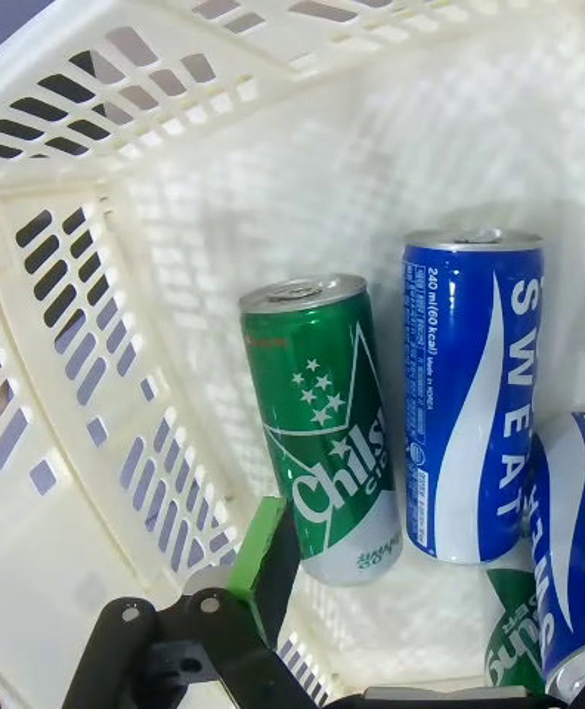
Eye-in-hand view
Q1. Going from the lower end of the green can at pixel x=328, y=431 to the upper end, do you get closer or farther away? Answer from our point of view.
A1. Closer

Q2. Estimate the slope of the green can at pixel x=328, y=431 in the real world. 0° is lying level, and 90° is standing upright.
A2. 2°

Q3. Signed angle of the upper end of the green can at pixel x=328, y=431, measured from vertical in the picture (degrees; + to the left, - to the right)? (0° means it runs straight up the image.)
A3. 12

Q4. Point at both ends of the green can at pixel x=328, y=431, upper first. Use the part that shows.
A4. x=298, y=278 and x=364, y=582

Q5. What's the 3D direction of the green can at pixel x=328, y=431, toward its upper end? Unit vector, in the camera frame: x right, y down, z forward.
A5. x=-0.20, y=-0.94, z=-0.26

